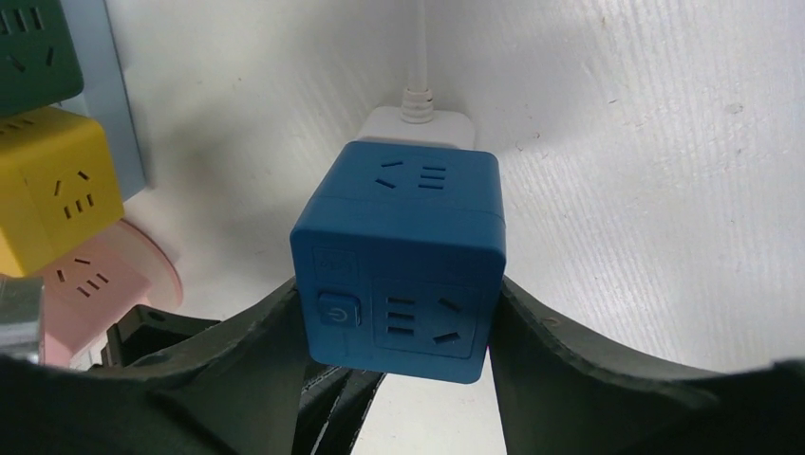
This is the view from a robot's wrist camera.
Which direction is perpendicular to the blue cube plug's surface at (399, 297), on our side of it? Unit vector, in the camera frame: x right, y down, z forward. (-0.13, 0.53, -0.84)
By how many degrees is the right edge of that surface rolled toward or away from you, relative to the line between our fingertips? Toward by 8°
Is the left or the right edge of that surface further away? Left
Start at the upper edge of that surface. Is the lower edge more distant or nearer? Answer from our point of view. More distant
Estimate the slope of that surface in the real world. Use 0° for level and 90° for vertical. 6°
